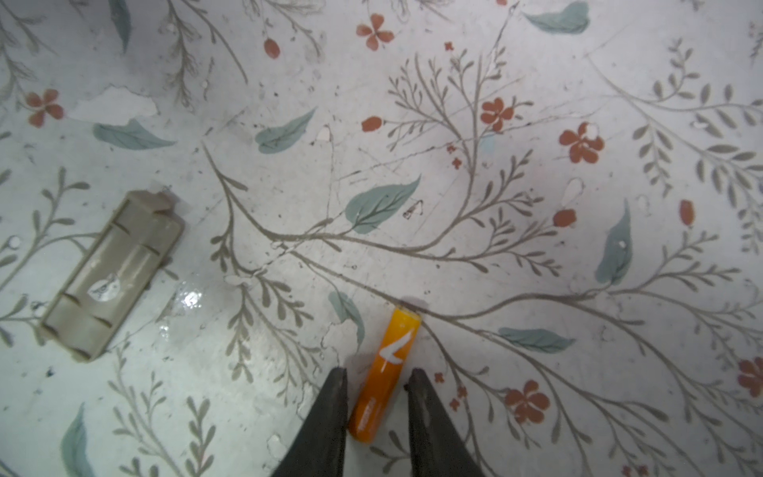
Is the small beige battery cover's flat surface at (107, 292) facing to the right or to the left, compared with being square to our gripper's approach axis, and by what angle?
Left by 2 degrees.
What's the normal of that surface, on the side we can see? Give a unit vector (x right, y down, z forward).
x=0.00, y=-0.05, z=-1.00
